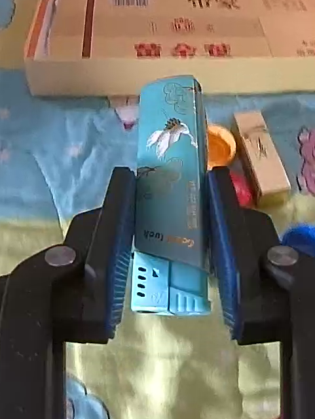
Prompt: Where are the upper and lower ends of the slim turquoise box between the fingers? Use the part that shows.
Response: (x=171, y=75) and (x=171, y=315)

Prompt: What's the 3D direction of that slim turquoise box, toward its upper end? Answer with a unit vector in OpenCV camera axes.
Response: (0.02, -0.91, 0.42)

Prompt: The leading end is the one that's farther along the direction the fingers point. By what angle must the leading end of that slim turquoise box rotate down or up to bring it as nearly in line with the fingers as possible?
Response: turn it 31 degrees down

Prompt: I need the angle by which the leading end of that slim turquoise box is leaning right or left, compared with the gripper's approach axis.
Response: 0 degrees

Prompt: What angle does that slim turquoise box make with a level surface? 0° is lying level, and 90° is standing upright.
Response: 4 degrees

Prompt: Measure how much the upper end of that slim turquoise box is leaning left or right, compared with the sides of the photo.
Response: 0 degrees

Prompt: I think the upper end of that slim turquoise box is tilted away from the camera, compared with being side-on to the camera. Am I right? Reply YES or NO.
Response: YES

